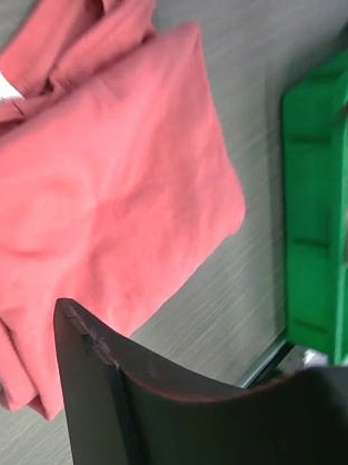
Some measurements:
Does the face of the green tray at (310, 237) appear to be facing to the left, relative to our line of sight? Yes
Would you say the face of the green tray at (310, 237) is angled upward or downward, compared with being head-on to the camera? Down
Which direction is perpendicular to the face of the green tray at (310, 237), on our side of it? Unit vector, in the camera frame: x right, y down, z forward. x=-0.67, y=0.46, z=-0.59
